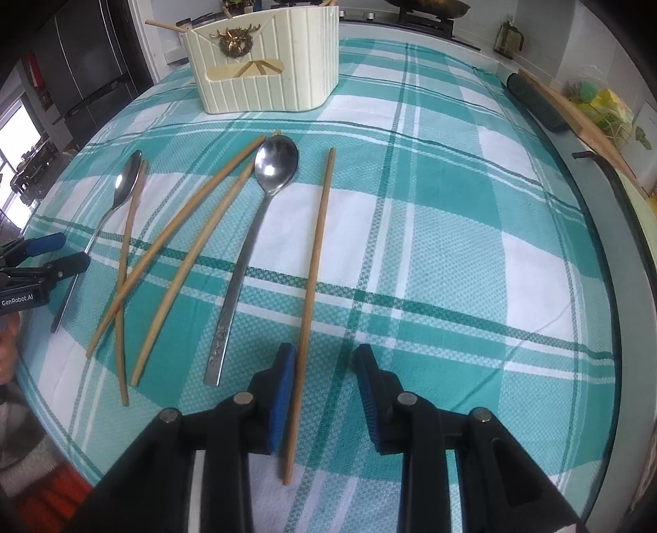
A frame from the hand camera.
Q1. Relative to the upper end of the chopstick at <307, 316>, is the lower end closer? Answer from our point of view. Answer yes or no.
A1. yes

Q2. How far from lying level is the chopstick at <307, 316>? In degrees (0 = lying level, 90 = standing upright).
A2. 0 deg

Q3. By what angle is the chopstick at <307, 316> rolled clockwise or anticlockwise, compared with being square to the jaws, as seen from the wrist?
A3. clockwise by 8 deg

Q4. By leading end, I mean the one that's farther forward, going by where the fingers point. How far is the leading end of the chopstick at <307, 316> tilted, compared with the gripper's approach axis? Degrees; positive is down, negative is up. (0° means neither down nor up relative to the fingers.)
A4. -51

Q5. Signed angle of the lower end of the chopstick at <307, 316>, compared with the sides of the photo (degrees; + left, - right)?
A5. 8

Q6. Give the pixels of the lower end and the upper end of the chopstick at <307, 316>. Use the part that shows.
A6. <286, 485> and <332, 147>

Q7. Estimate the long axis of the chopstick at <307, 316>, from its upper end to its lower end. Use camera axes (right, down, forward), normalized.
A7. x=-0.10, y=0.88, z=-0.47

